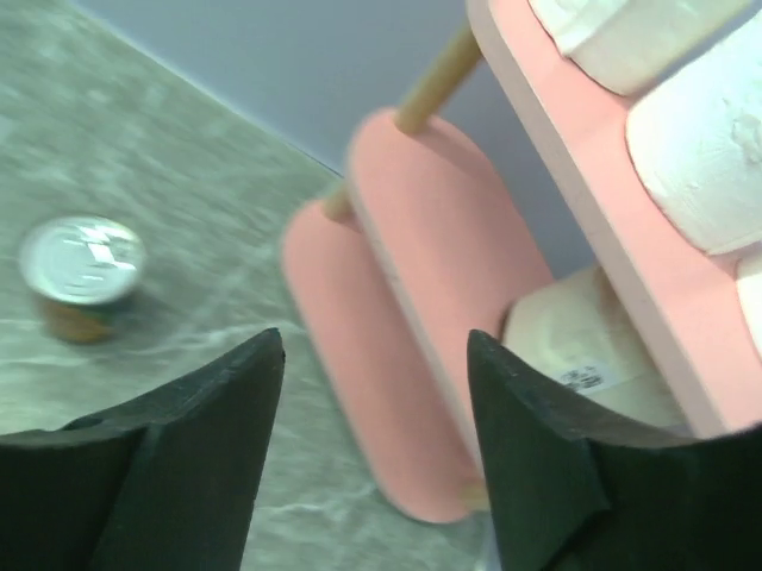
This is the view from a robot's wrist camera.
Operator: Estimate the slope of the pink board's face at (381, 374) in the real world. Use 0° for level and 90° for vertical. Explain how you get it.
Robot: Normal (right, down, forward): (0.46, -0.37, -0.81)
Up: (0.48, -0.37, -0.79)
Result: 1 degree
